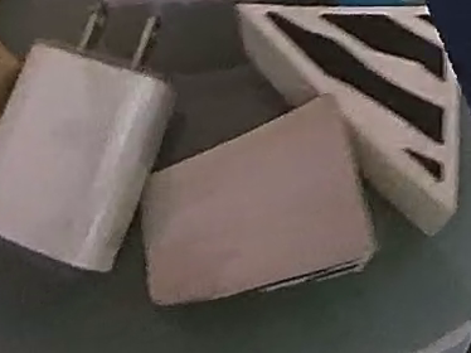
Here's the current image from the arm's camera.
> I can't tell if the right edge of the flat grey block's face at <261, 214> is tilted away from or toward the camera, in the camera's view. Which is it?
Toward the camera.
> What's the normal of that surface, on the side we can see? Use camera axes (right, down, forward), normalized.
x=-0.71, y=0.04, z=-0.70
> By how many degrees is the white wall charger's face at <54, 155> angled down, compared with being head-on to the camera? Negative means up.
-11
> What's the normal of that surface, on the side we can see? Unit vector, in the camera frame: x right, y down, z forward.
x=-0.05, y=-0.15, z=-0.99
